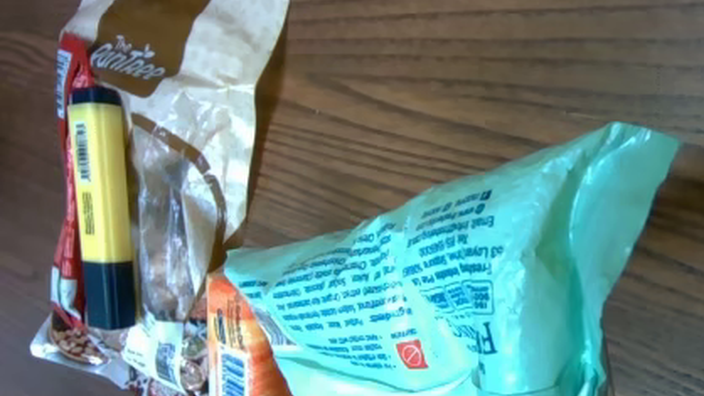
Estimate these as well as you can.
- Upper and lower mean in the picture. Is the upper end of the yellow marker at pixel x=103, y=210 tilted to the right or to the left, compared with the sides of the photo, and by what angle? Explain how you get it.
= Ends: upper x=91, y=85; lower x=114, y=329
Result: 5 degrees left
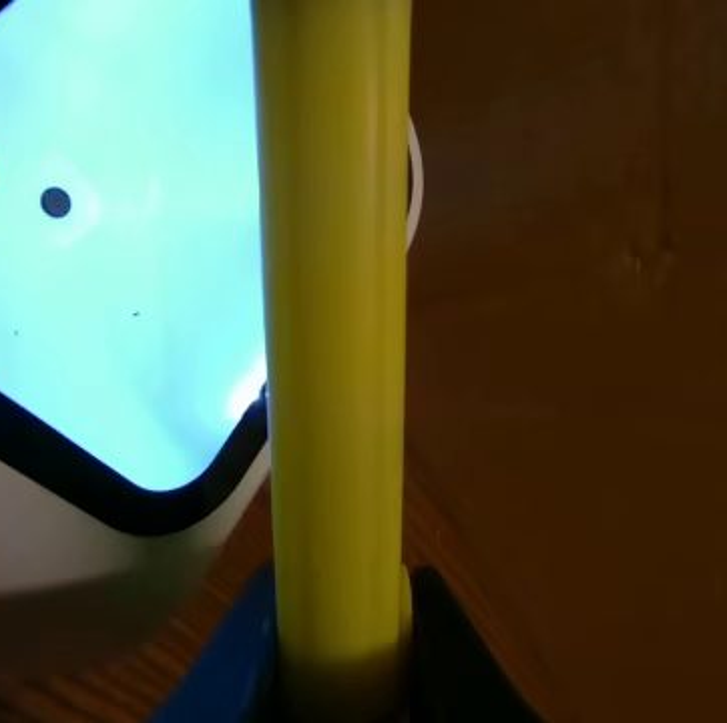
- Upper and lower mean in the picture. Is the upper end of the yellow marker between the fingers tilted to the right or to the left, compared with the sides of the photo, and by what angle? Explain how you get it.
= Ends: upper x=334, y=0; lower x=340, y=720
Result: 0 degrees
